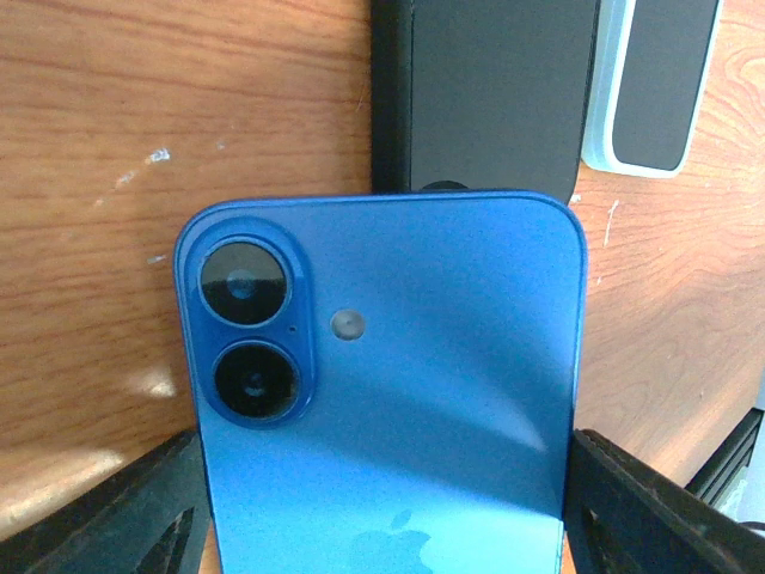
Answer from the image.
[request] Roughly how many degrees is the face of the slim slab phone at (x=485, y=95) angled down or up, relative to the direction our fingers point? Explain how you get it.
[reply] Normal (right, down, forward): (0.63, 0.23, -0.74)
Fingers: (0.00, -0.42, 0.91)
Result: Up by 7 degrees
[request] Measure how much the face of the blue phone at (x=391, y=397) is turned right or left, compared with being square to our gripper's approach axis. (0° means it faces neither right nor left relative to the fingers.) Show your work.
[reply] Normal (right, down, forward): (0.04, 0.23, -0.97)
Fingers: (0.00, -0.42, 0.91)
Result: Right by 3 degrees
